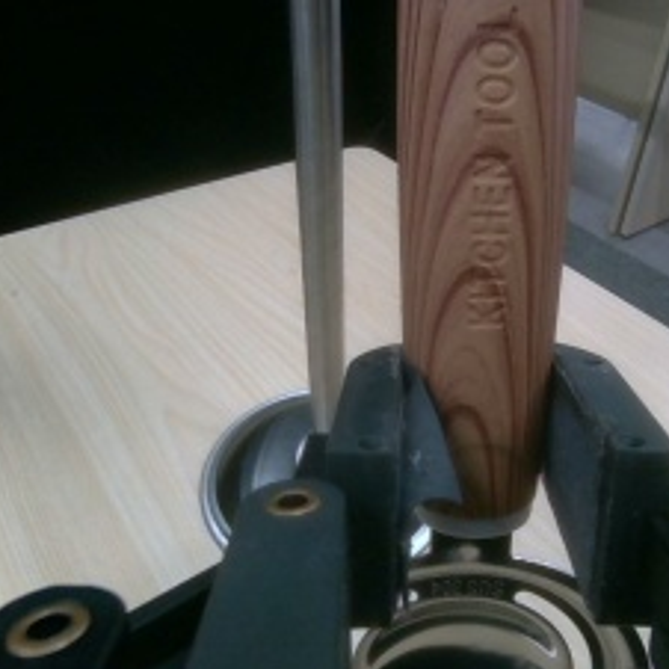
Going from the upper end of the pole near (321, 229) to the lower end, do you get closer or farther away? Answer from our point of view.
Farther away.
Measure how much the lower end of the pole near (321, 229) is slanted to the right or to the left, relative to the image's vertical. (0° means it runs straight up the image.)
2 deg right.
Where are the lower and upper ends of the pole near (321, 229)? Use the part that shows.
(329, 433) and (312, 0)
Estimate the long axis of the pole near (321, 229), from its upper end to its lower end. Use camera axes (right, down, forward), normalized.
(0.02, 0.81, 0.58)
